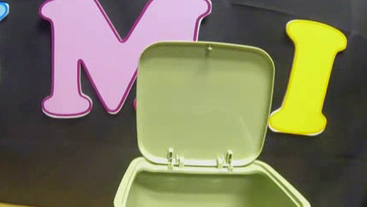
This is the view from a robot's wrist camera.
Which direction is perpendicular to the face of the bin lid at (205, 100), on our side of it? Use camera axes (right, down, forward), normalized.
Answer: (0.05, 0.16, -0.99)
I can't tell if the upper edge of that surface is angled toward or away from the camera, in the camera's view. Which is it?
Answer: toward
